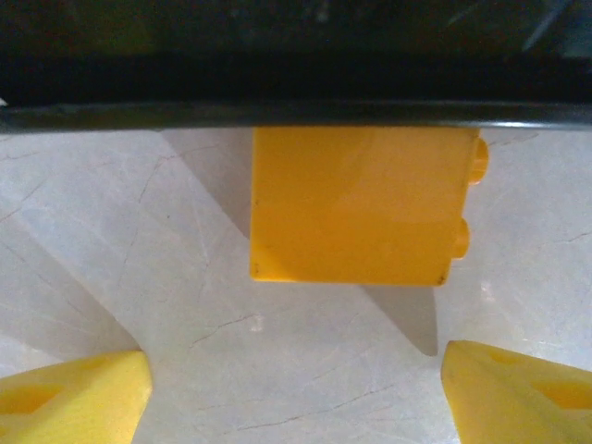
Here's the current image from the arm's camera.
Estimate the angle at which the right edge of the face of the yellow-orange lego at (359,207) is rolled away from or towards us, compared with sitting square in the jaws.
Away from us by 1 degree.
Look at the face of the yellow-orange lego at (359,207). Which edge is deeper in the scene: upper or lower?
The lower edge.
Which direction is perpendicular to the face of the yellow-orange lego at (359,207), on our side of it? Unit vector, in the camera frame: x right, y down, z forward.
x=0.03, y=0.33, z=-0.94
